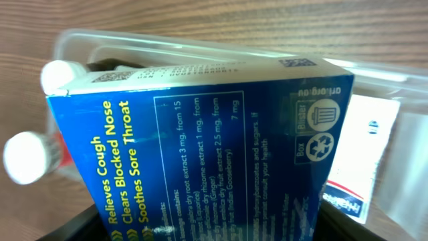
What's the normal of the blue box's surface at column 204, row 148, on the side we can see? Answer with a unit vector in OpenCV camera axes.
[0.00, 0.35, -0.94]

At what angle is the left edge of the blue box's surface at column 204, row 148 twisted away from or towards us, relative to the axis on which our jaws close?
0 degrees

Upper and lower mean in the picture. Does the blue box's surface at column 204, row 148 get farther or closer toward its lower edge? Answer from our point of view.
Farther

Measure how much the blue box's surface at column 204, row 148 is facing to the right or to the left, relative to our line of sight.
3 degrees left

